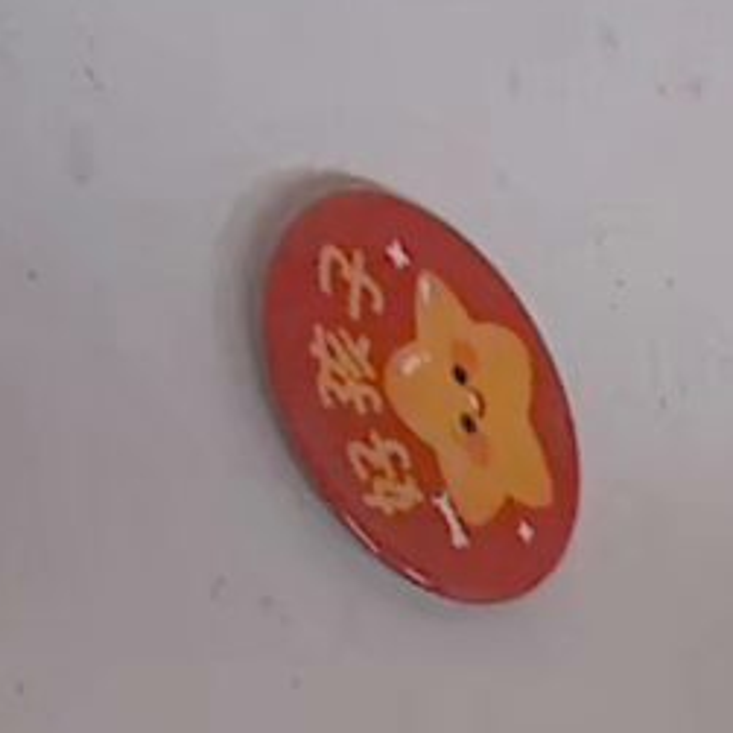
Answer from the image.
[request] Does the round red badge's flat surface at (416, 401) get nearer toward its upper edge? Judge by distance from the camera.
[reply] no
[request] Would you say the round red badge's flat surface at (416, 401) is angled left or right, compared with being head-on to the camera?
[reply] right
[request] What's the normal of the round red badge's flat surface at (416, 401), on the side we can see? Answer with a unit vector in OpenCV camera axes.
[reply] [0.57, -0.39, -0.73]
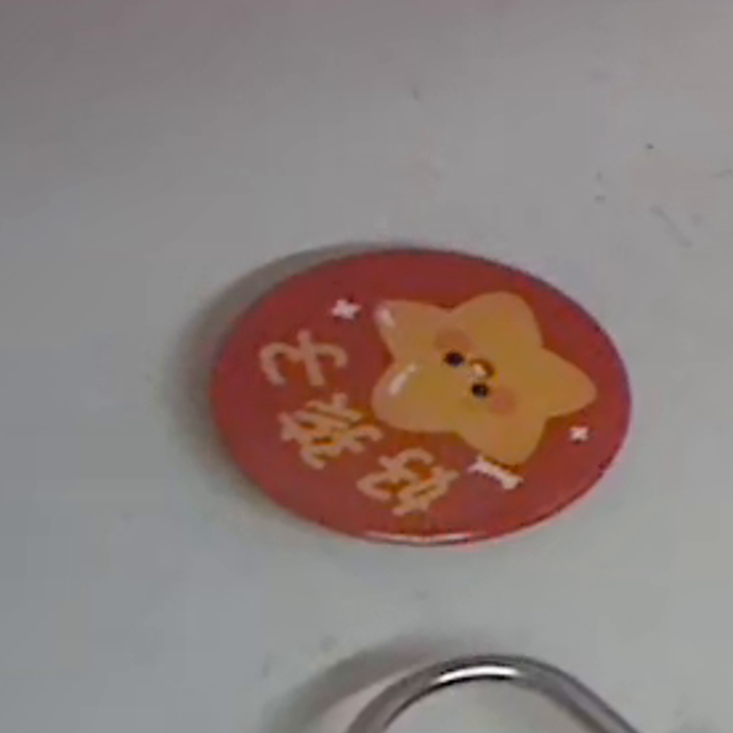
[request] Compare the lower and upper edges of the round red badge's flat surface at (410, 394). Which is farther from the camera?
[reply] the upper edge
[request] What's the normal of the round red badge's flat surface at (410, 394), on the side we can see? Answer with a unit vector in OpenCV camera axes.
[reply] [0.30, -0.45, -0.84]
